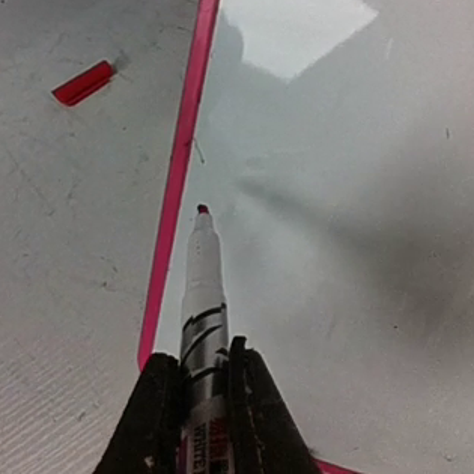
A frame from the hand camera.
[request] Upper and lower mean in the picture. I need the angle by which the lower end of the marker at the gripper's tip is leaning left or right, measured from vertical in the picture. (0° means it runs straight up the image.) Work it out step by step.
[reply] Ends: lower x=206, y=473; upper x=203, y=205
Result: right by 1°
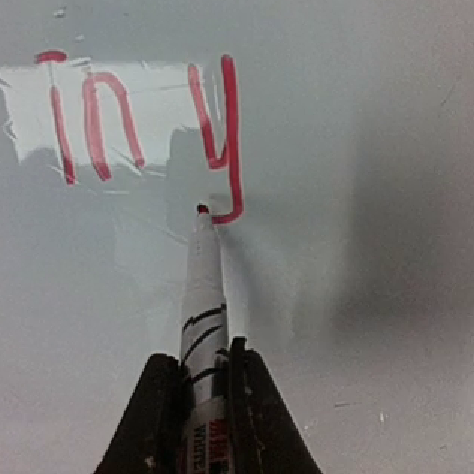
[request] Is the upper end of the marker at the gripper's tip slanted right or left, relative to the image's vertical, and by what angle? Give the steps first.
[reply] Ends: upper x=203, y=205; lower x=207, y=473
Result: left by 1°
